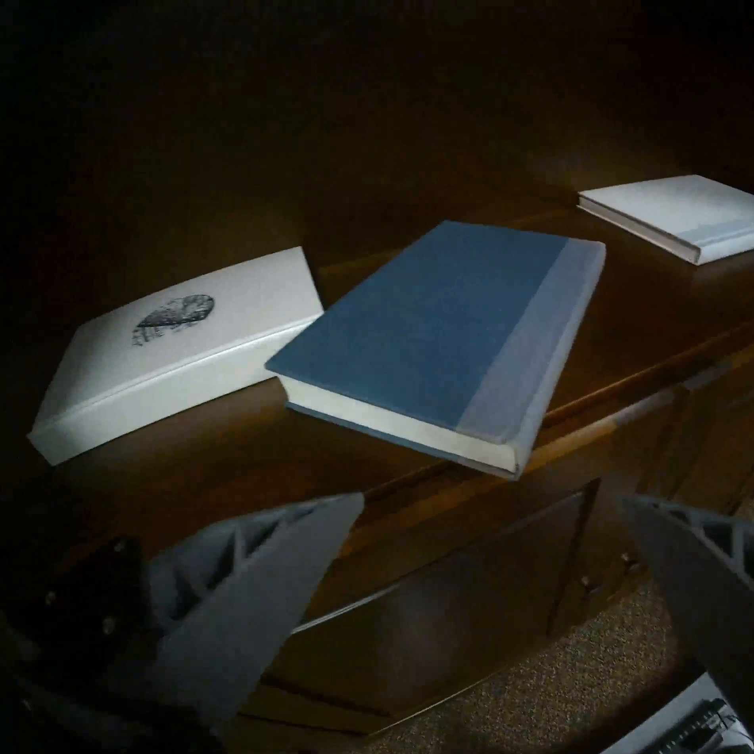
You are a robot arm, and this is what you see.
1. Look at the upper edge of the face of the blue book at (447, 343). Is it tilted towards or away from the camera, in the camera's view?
away from the camera
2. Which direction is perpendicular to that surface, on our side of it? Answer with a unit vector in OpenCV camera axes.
[-0.21, -0.73, -0.65]
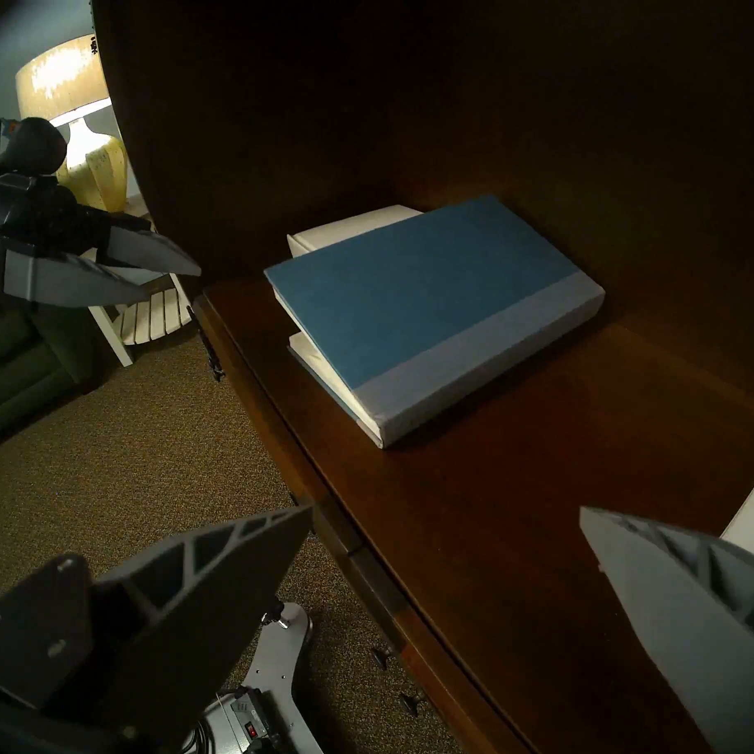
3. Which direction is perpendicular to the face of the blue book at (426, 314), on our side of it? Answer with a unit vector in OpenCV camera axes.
[0.01, -0.57, -0.82]
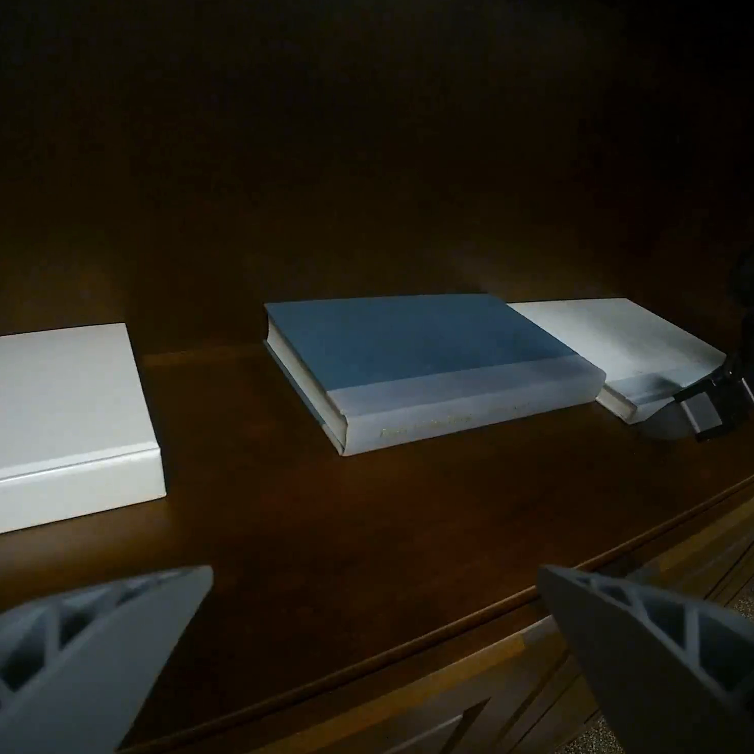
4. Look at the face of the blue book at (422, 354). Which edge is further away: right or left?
the right edge
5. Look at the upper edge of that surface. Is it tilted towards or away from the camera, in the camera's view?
away from the camera
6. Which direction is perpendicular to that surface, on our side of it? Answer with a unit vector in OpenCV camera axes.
[0.17, -0.84, -0.51]
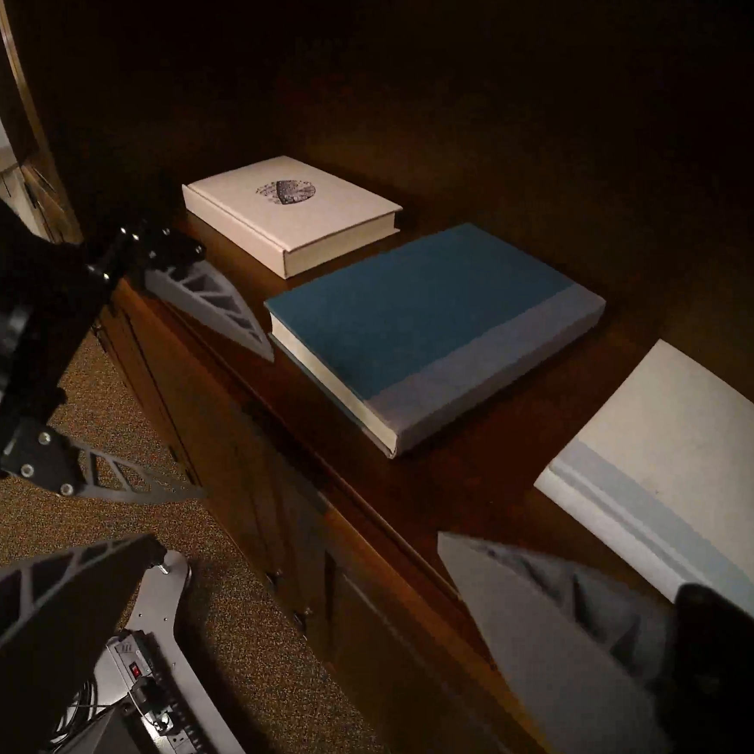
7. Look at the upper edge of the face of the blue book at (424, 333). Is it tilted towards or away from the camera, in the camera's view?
away from the camera
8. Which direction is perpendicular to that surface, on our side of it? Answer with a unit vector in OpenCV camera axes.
[0.08, -0.69, -0.72]
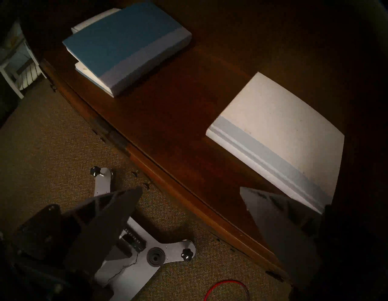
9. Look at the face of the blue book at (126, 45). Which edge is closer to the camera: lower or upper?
the lower edge
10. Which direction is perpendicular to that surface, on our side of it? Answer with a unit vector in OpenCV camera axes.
[0.34, -0.18, -0.92]
